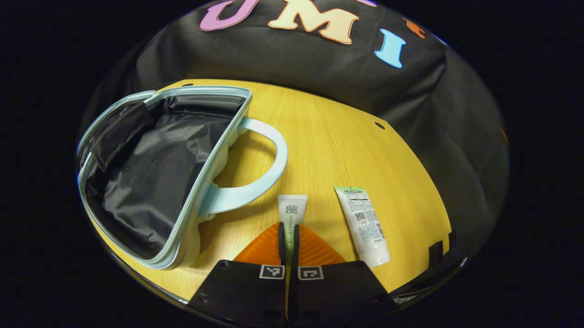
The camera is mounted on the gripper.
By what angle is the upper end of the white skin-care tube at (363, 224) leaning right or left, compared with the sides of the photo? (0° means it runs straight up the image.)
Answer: Left by 19 deg.
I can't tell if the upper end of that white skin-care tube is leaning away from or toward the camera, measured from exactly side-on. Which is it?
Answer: Away.
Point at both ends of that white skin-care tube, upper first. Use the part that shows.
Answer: (346, 181) and (376, 266)
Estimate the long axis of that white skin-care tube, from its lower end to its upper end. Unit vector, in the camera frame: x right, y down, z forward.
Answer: x=-0.03, y=-0.62, z=0.78
